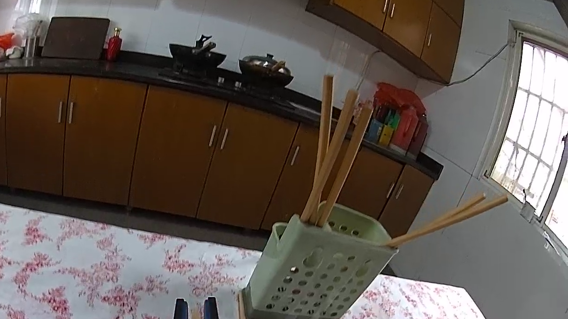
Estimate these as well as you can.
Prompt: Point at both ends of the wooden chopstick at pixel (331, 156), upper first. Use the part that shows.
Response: (354, 90) and (303, 222)

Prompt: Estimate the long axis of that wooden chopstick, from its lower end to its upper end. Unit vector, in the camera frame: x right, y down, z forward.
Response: [0.21, -0.76, -0.62]

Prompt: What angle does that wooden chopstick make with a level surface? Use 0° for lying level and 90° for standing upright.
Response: 65°

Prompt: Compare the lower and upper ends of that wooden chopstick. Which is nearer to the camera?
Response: the upper end

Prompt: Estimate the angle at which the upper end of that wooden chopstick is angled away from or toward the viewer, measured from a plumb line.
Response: toward the viewer by 25°

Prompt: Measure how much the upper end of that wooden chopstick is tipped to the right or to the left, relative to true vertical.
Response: to the left by 2°

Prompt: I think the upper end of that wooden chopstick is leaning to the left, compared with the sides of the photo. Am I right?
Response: no

